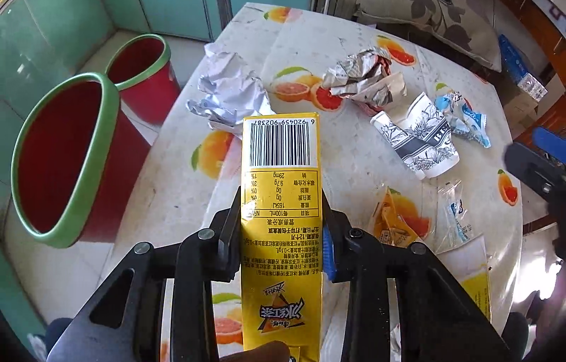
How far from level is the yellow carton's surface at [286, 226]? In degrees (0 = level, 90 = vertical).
9 deg
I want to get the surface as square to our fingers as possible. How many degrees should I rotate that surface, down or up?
turn it 35 deg down
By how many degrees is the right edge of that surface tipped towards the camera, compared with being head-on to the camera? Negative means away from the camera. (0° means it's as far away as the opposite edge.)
-1
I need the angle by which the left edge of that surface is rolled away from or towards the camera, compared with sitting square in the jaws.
2 deg away
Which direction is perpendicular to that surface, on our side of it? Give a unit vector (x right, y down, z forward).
(0.00, -0.12, -0.99)
